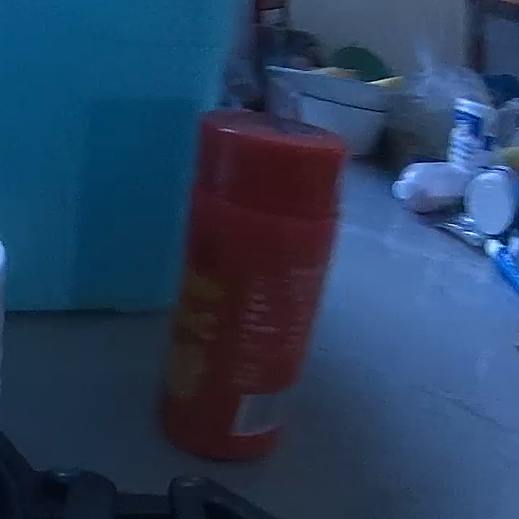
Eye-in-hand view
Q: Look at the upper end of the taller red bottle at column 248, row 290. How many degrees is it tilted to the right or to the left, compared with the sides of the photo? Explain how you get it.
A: Ends: upper column 275, row 118; lower column 201, row 458
Result: 12 degrees to the right.
